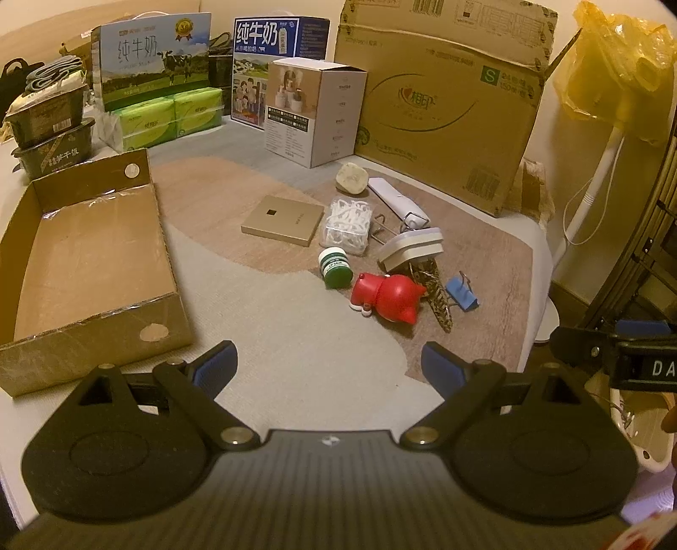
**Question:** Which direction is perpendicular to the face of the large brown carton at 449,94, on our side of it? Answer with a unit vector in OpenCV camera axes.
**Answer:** [-0.59, 0.47, -0.66]

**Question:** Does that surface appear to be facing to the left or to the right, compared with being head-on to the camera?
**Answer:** To the left.

